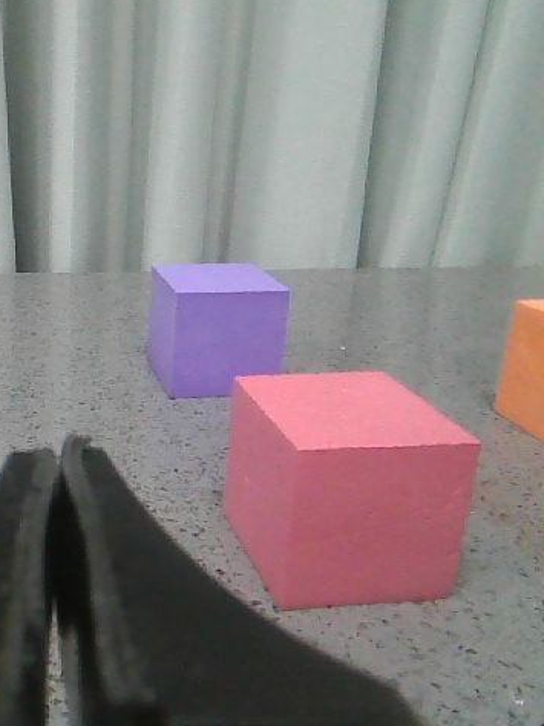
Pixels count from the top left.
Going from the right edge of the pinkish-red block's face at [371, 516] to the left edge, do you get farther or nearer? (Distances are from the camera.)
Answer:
Nearer
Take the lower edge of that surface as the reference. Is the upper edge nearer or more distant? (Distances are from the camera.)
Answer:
Nearer
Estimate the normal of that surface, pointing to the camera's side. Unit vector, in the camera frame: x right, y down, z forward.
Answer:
(0.33, 0.37, -0.87)
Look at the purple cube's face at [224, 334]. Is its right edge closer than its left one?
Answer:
No
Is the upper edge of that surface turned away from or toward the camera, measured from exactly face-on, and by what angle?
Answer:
Toward by 21 deg
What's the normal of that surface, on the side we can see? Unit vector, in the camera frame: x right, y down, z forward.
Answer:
(0.33, 0.37, -0.87)
